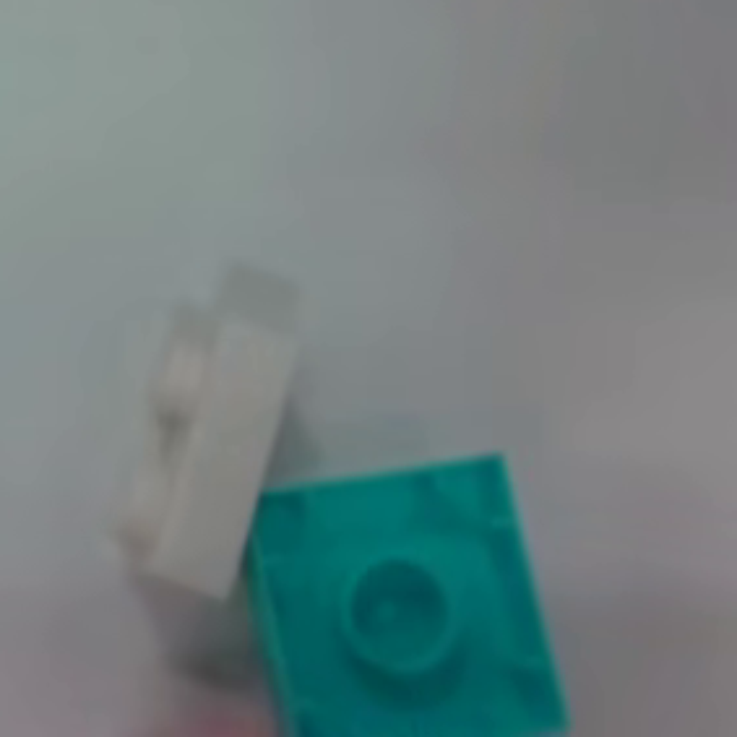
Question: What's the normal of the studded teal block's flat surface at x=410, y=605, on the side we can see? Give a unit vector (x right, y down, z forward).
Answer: (0.27, -0.10, -0.96)

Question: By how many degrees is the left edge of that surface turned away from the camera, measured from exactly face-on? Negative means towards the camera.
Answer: -17

